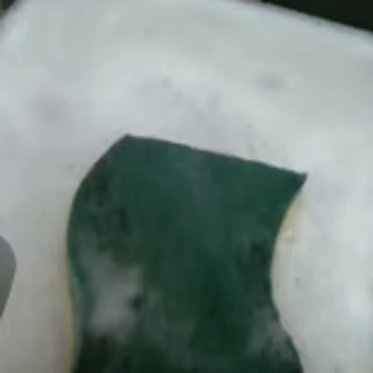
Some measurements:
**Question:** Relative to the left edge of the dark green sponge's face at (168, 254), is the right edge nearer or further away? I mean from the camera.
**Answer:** Further away

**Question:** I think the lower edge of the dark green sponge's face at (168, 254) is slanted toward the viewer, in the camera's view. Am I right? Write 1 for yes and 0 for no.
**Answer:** 1

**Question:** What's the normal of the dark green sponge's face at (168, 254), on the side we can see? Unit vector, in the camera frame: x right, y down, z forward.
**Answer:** [0.14, -0.62, -0.77]

